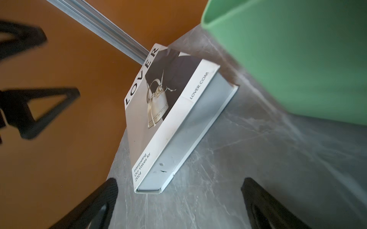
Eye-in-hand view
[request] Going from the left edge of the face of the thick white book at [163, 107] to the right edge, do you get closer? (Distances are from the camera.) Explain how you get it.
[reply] Normal (right, down, forward): x=-0.70, y=-0.35, z=-0.62
Result: yes
